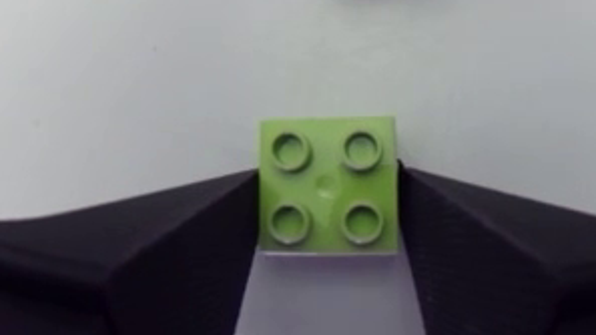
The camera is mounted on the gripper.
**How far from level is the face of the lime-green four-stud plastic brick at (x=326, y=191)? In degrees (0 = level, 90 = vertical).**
4°

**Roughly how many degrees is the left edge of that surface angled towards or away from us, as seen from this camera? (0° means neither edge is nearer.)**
away from us by 4°

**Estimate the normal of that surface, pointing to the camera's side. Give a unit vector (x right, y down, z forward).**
(-0.14, -0.03, -0.99)

